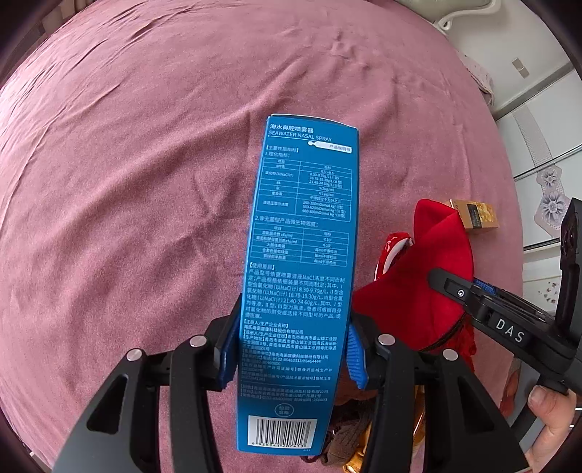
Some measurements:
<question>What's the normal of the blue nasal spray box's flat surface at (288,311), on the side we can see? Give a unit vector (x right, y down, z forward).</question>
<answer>x=0.08, y=-0.13, z=-0.99</answer>
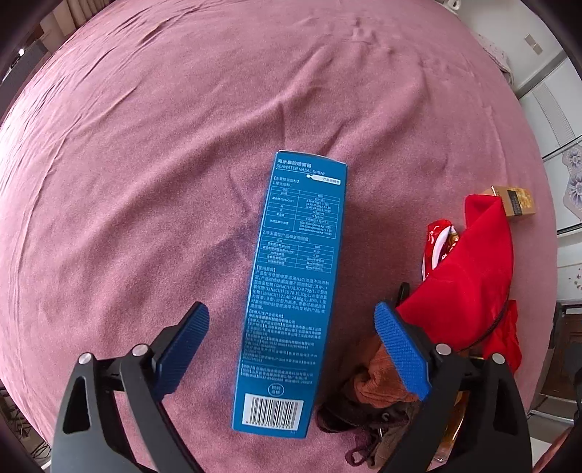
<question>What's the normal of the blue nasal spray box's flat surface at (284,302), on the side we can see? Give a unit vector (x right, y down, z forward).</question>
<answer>x=0.09, y=-0.22, z=-0.97</answer>
